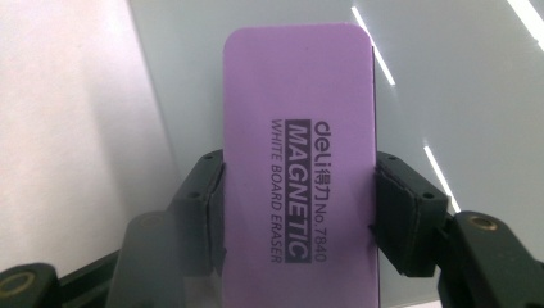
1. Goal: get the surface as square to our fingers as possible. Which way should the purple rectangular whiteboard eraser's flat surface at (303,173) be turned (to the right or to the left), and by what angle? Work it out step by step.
Normal (right, down, forward): [-0.05, -0.05, -1.00]
Fingers: [-0.01, -0.30, 0.96]
Result: turn it 4 degrees right
